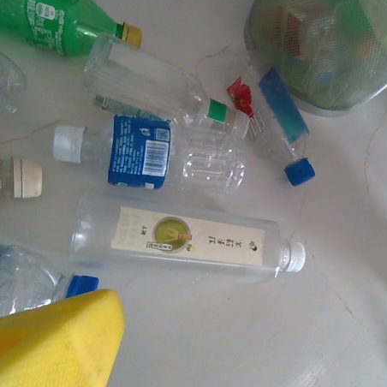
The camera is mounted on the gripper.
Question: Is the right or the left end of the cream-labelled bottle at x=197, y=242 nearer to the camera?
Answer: Left.

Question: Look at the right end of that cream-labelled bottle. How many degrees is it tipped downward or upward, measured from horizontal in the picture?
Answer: Down by 7°.

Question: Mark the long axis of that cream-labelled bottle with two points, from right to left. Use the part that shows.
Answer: x=305, y=255 and x=74, y=225

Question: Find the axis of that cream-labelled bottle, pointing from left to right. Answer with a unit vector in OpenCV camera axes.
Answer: [0.96, 0.19, 0.20]

